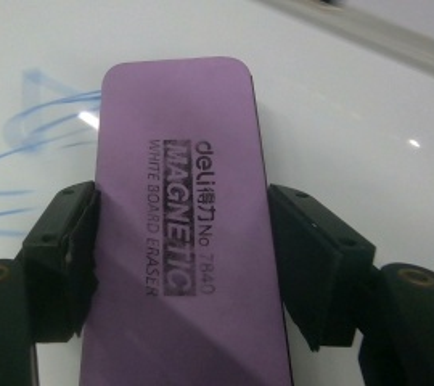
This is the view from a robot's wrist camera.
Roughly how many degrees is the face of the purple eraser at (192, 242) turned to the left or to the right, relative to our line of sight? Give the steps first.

Normal (right, down, forward): x=0.11, y=-0.33, z=-0.94
Result: 2° right.

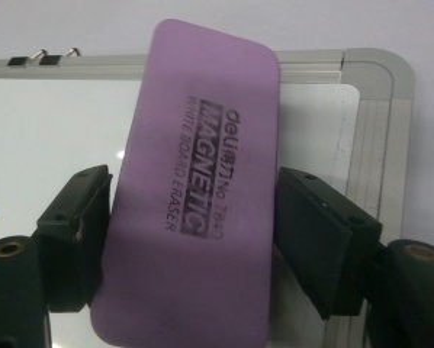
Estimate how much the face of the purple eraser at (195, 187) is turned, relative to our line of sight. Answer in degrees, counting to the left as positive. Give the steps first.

Normal (right, down, forward): x=0.23, y=-0.31, z=-0.92
Result: -10

